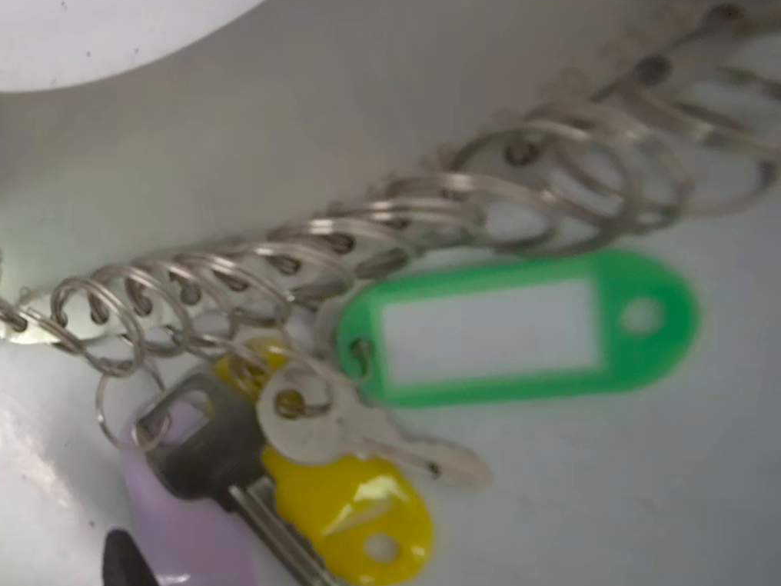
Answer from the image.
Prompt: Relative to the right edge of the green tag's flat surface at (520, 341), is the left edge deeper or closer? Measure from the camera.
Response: Closer

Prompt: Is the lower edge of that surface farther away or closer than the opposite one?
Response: Farther away

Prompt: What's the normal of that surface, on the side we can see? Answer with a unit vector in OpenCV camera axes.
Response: x=0.24, y=0.07, z=-0.97

